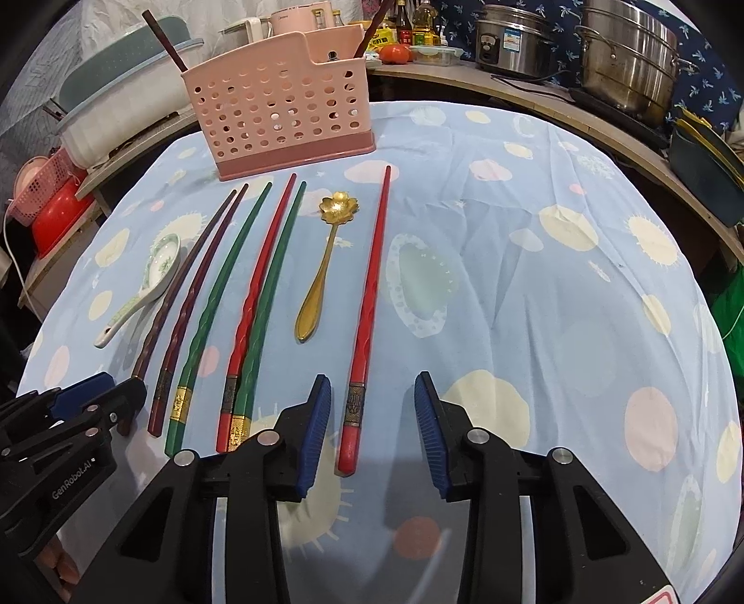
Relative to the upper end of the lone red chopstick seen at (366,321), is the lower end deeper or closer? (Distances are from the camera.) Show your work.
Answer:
Ends: lower (345,477); upper (388,165)
Axis, upper to lower (right, down, forward): (-0.11, 0.80, -0.60)
Result: closer
